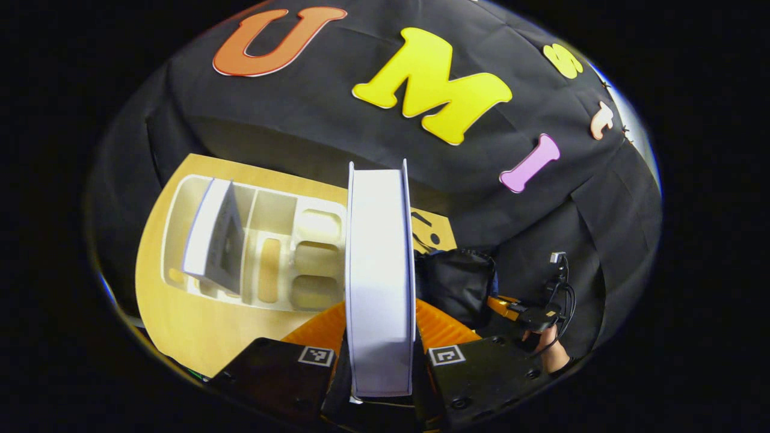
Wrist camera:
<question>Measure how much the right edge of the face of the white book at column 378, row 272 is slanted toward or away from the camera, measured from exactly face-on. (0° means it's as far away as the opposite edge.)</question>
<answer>Away by 1 deg</answer>
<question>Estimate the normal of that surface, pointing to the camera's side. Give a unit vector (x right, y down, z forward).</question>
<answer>(0.04, -0.35, -0.93)</answer>
